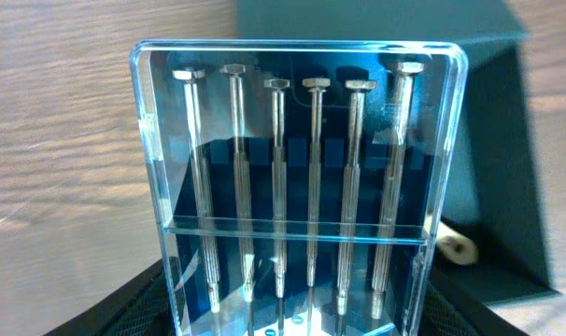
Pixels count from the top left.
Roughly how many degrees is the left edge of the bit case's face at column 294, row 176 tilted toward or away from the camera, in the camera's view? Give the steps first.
Normal (right, down, forward): x=-0.10, y=0.26, z=-0.96
Result: 4° away

